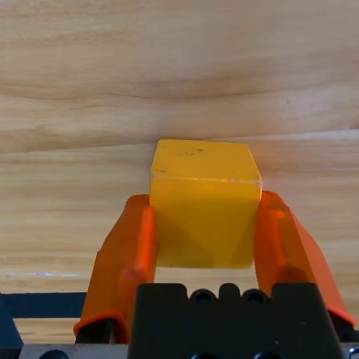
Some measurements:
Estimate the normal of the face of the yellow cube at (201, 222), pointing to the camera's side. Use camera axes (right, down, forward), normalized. x=-0.05, y=0.47, z=-0.88
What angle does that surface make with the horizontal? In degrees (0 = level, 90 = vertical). 5°.
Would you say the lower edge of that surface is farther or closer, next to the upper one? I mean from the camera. Farther.
